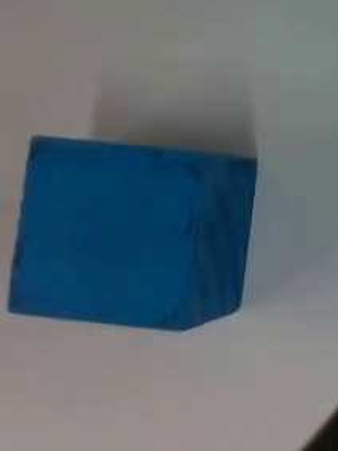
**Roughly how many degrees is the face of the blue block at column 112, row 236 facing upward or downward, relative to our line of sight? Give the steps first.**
Normal (right, down, forward): (-0.37, 0.00, -0.93)
Result: 0°.

